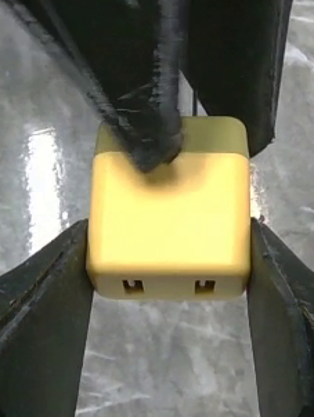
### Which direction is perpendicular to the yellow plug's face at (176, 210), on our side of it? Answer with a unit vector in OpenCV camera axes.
[-0.06, -0.40, -0.92]

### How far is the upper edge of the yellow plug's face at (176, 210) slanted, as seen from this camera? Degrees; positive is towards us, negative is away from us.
-23

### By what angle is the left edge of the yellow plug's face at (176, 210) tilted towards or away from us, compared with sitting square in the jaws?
0 degrees

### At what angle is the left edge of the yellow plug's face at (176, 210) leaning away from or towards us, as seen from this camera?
2 degrees away

